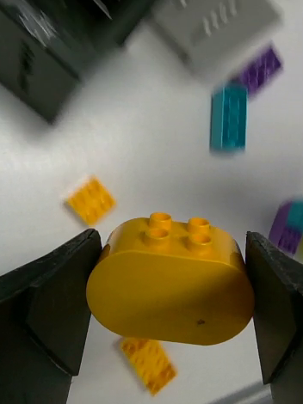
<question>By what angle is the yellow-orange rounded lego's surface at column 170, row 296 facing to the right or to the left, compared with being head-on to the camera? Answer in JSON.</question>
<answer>{"direction": "left", "degrees": 5}</answer>
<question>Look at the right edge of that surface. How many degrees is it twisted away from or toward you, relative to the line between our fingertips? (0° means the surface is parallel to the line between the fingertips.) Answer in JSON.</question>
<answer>{"direction": "toward", "degrees": 2}</answer>
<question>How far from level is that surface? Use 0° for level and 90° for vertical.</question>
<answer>36 degrees.</answer>
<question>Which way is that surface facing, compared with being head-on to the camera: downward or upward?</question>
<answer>Down.</answer>
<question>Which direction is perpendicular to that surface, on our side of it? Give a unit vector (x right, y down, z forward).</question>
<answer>(-0.13, 0.35, -0.93)</answer>
